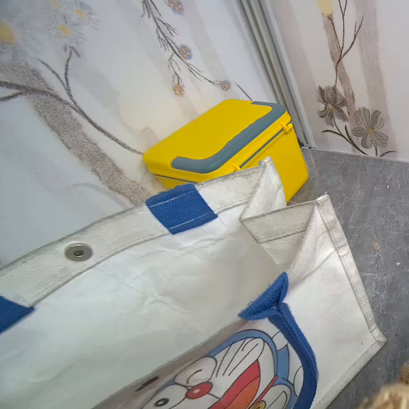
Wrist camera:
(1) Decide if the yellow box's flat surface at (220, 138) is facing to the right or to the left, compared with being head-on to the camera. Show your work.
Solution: Normal (right, down, forward): (-0.42, -0.70, -0.58)
Result: Left.
